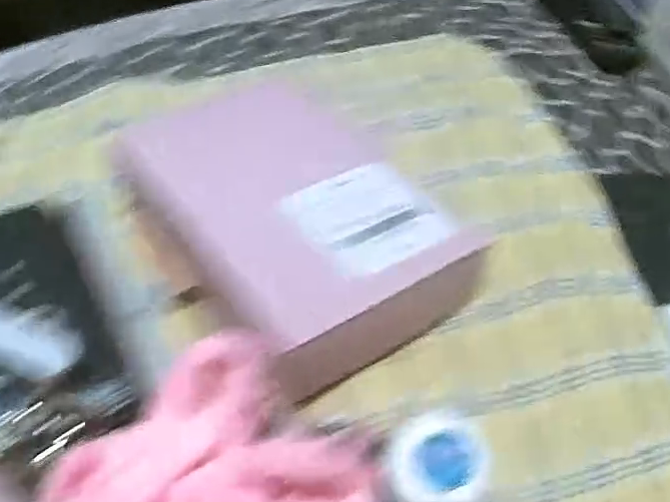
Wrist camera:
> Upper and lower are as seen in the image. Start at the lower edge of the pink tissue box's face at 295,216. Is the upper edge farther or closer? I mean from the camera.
farther
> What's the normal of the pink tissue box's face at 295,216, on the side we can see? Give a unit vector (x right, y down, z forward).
[0.10, -0.71, -0.70]
